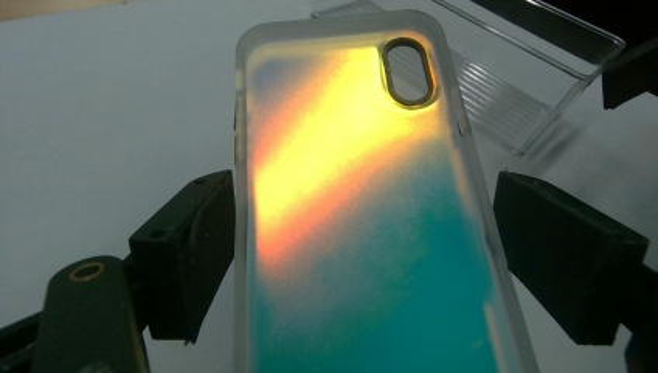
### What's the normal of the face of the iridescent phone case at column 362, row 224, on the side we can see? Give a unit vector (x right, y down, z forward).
(-0.03, -0.34, -0.94)

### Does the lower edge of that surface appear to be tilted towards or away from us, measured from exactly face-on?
towards

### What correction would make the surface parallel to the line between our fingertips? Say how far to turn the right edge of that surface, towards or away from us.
turn it away from us by 2 degrees

